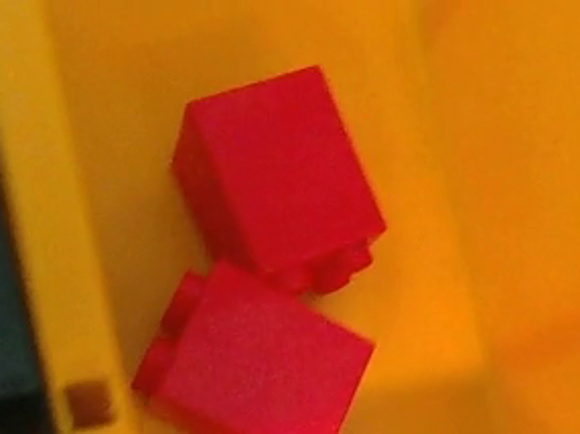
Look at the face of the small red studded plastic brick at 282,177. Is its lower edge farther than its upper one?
No
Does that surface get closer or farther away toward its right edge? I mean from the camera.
Farther away
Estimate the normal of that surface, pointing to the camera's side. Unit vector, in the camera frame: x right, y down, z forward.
[0.26, -0.30, -0.92]
